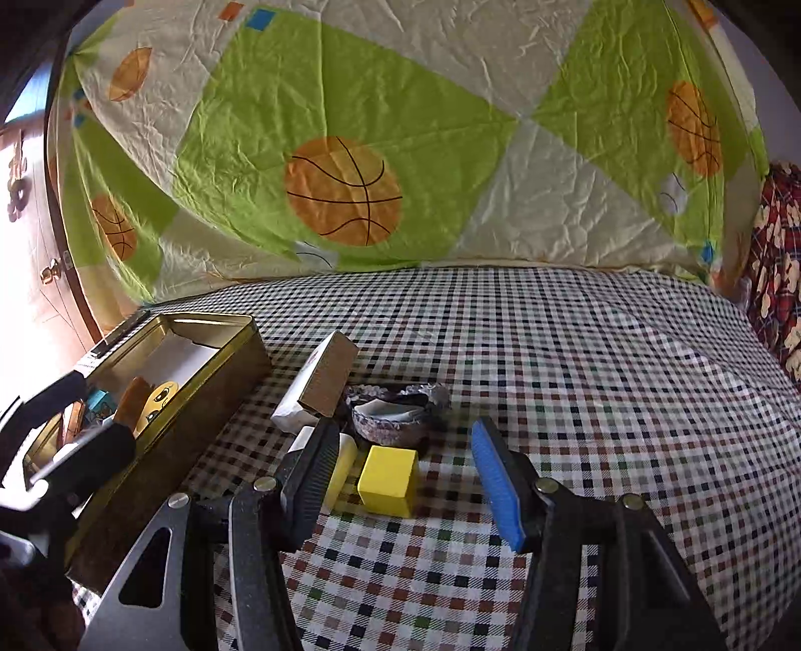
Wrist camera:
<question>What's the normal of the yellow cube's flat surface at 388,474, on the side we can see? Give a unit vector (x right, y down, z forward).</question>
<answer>[-0.12, -0.82, -0.57]</answer>
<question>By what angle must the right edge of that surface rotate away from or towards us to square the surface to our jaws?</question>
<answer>Turn it 7 degrees away from us.</answer>
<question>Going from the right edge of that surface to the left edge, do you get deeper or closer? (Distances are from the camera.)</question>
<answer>Deeper.</answer>
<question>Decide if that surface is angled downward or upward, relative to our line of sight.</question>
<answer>Upward.</answer>
